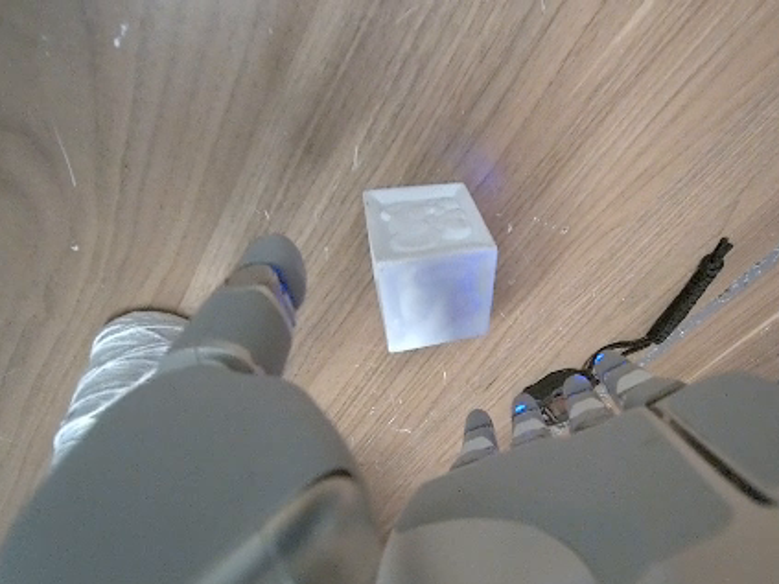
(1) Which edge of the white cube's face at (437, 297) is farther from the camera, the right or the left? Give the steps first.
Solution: Normal (right, down, forward): x=0.13, y=0.61, z=-0.78
Result: The right edge.
